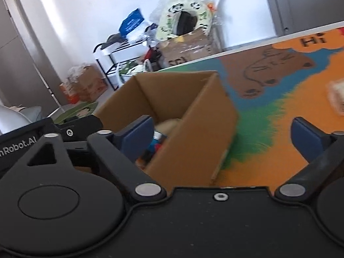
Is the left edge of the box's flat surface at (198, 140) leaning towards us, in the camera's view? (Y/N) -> Y
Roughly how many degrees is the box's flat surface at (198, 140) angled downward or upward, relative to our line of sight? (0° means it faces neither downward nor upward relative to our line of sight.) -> 3 degrees down.
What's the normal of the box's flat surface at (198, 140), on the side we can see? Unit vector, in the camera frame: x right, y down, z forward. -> x=0.69, y=0.02, z=-0.72
